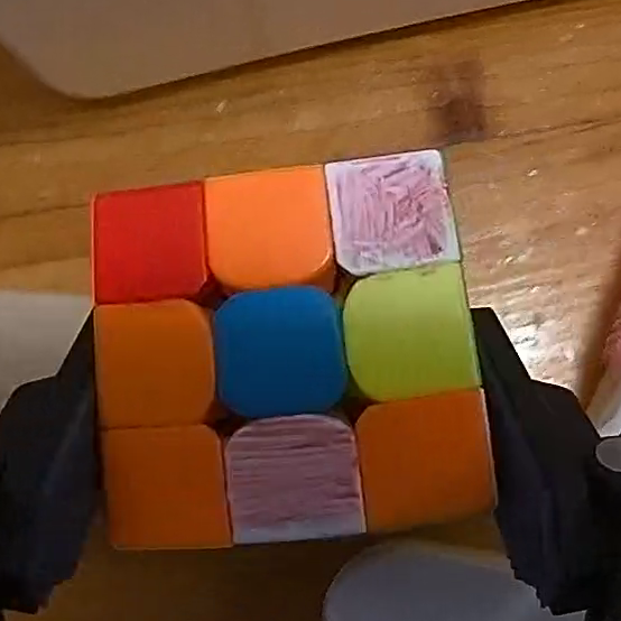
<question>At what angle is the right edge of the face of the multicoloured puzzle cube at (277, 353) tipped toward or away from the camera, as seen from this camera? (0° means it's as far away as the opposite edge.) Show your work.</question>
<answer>Normal (right, down, forward): (-0.07, -0.18, -0.98)
Result: toward the camera by 7°</answer>
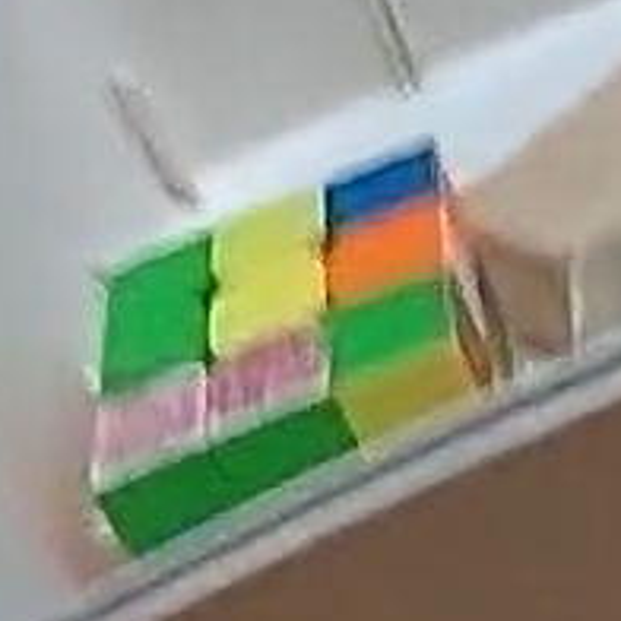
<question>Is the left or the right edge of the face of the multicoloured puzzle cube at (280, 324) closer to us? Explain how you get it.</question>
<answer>Normal (right, down, forward): (-0.39, -0.75, -0.53)
Result: the right edge</answer>
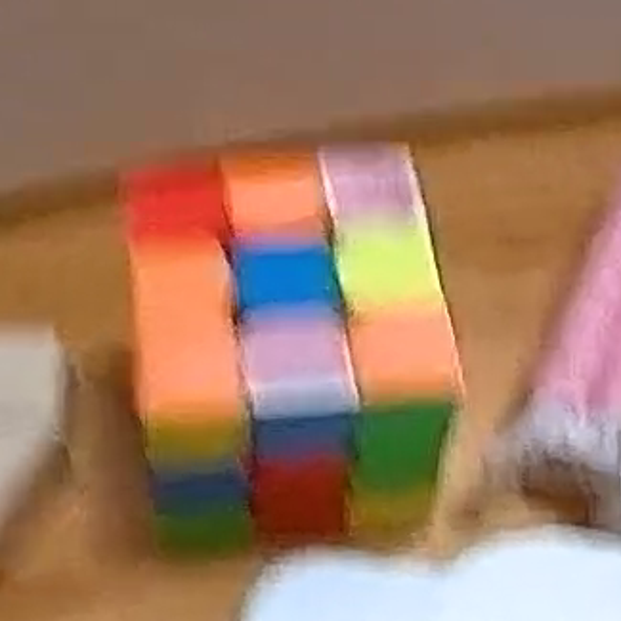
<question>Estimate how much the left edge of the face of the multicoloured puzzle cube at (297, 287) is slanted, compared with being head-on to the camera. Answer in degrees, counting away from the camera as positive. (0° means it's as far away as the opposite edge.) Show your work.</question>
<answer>Normal (right, down, forward): (0.02, -0.59, -0.81)
Result: -1</answer>
